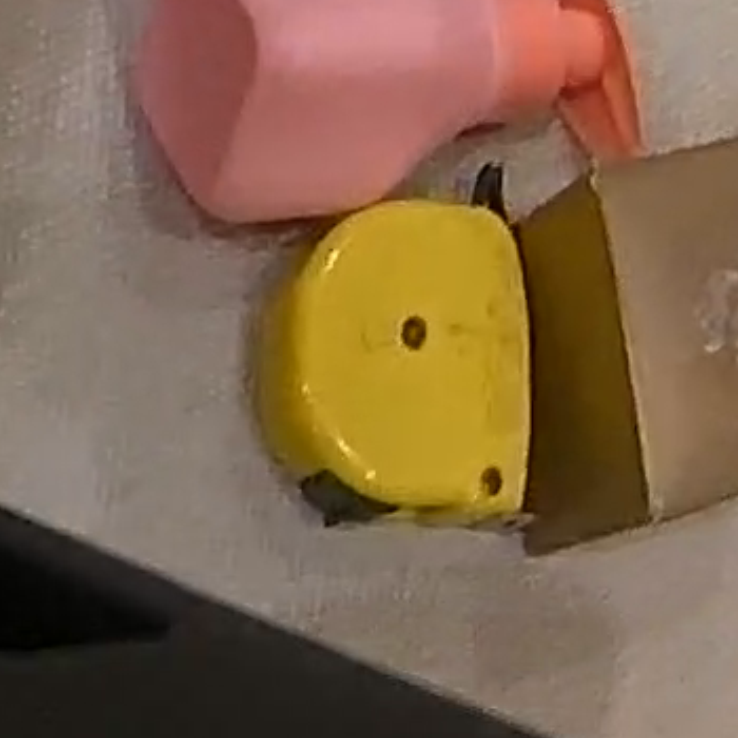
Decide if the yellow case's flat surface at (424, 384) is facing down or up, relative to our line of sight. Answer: up
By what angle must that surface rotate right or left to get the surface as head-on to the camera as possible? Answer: turn it left by 27 degrees
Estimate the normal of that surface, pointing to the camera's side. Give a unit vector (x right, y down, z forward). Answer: x=0.42, y=-0.16, z=-0.89
